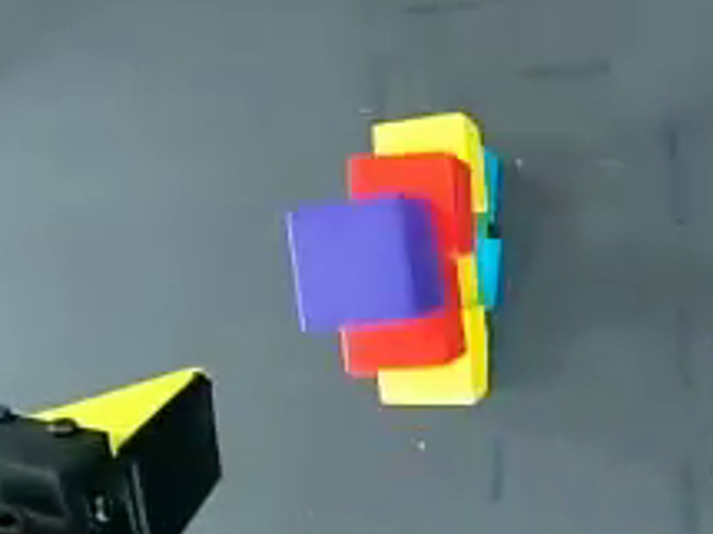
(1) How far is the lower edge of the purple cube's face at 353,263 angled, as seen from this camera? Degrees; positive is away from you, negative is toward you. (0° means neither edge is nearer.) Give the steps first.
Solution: Normal (right, down, forward): (-0.28, 0.06, -0.96)
Result: 3
